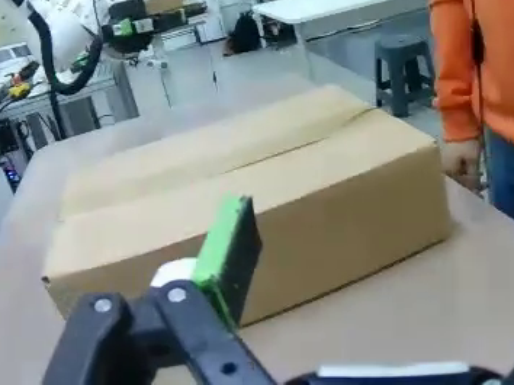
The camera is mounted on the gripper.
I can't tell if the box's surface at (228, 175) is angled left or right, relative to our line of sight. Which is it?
left
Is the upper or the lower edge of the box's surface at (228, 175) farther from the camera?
the upper edge
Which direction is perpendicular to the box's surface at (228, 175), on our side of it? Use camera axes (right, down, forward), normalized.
[-0.28, -0.85, -0.45]
